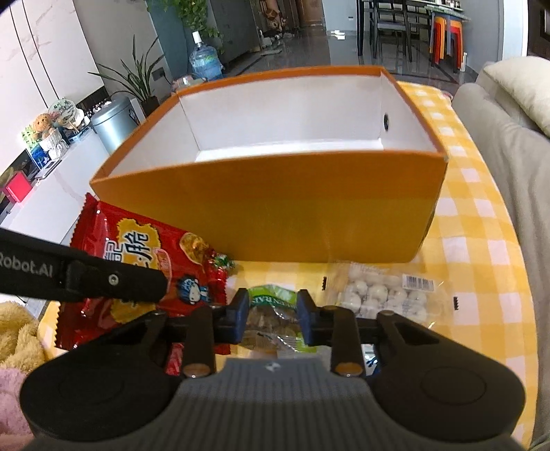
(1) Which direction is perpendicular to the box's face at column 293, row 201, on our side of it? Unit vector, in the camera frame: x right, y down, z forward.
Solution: [-0.14, 0.74, -0.66]
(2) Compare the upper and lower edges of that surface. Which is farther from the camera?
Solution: The lower edge.
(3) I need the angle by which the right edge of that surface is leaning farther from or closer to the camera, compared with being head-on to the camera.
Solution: 7 degrees closer to the camera.
